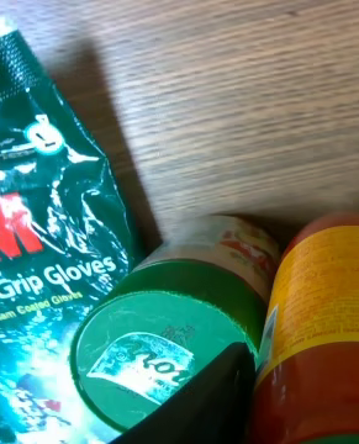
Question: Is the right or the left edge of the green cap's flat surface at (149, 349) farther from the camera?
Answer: left

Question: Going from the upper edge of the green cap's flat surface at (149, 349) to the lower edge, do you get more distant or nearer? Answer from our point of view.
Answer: more distant

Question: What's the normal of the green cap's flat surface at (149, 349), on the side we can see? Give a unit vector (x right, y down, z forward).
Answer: (-0.38, 0.29, -0.88)

